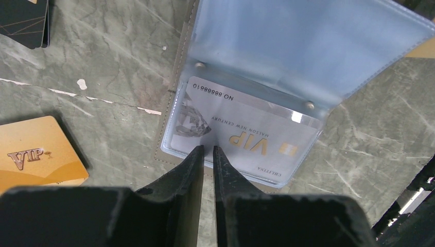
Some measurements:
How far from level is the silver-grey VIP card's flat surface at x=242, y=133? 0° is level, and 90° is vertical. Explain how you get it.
Normal (right, down, forward): x=-0.04, y=0.48, z=-0.88
Up: x=-0.02, y=0.46, z=-0.89
Result: 2°
